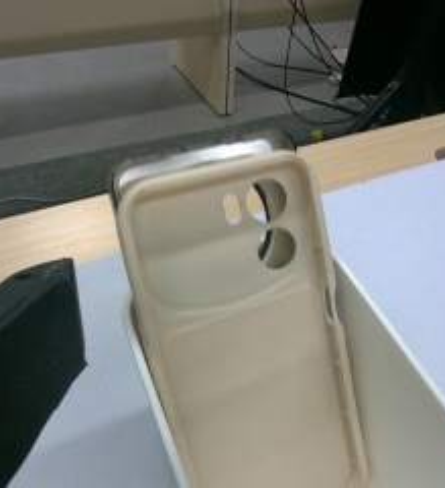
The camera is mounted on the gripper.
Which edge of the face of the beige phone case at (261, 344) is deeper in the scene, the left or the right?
right
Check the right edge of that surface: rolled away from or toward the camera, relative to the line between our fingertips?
away
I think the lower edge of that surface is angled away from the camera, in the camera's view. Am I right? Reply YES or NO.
YES
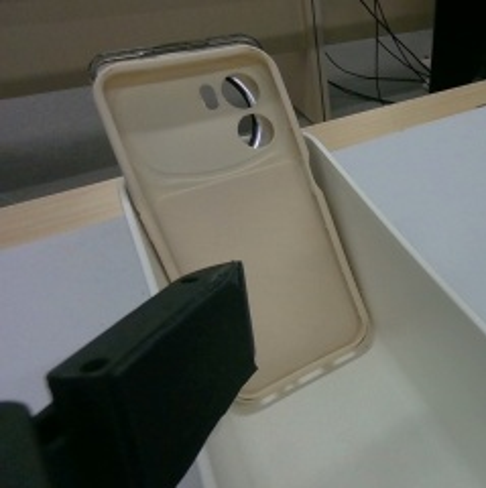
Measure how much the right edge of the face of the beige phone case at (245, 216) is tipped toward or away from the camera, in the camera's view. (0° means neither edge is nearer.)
away by 6 degrees
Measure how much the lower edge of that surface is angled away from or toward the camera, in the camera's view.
toward by 4 degrees
